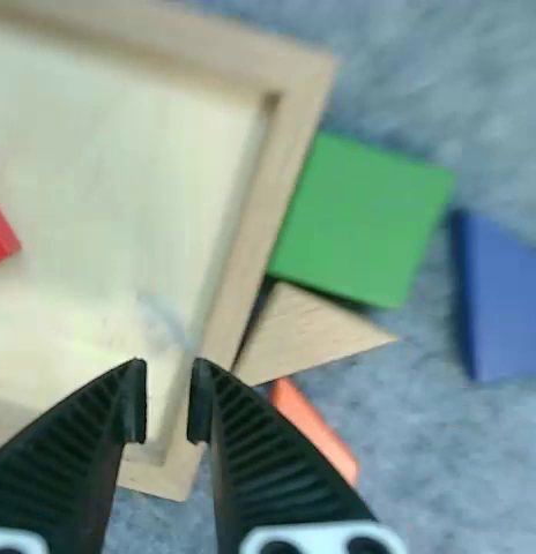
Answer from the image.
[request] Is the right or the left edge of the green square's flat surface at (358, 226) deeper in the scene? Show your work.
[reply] Normal (right, down, forward): [0.15, 0.34, -0.93]
Result: right
